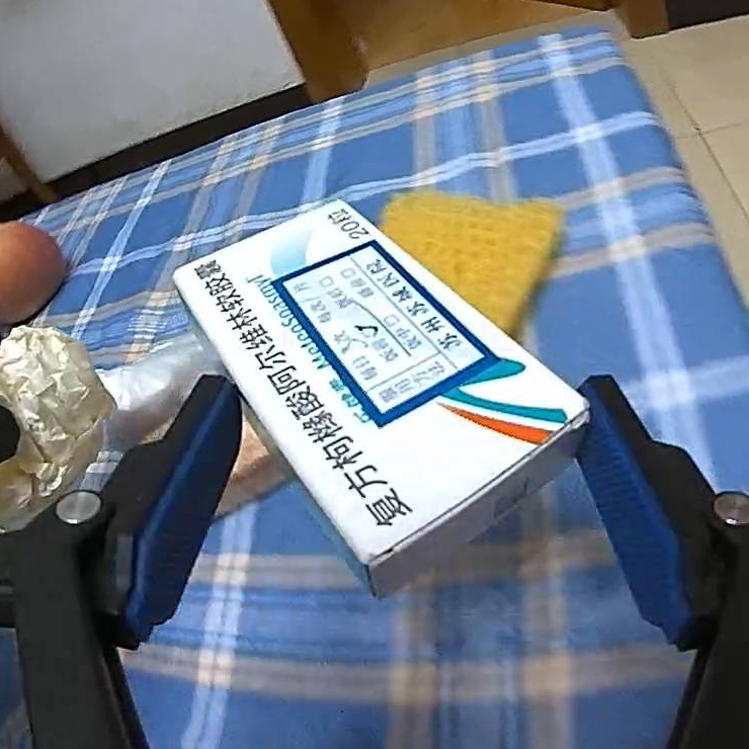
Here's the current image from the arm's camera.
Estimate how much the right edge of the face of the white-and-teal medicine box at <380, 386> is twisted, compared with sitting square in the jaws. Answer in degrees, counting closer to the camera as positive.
1
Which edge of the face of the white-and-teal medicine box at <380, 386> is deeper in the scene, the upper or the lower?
The upper edge.
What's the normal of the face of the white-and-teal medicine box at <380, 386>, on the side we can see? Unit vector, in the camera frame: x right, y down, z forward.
[-0.05, -0.62, -0.78]
